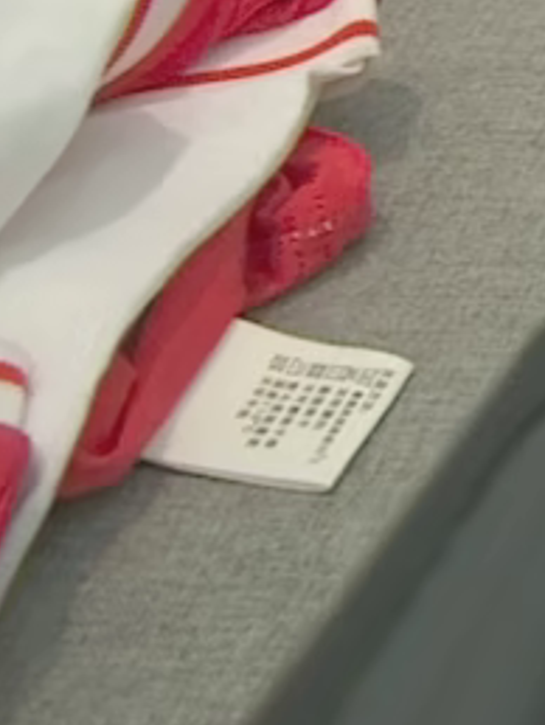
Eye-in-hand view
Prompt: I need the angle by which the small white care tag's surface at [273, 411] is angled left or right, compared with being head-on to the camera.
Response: Left by 18°

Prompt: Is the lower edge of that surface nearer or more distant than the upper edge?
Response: Nearer

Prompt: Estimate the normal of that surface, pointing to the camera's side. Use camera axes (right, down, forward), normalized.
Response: x=-0.24, y=-0.63, z=-0.74

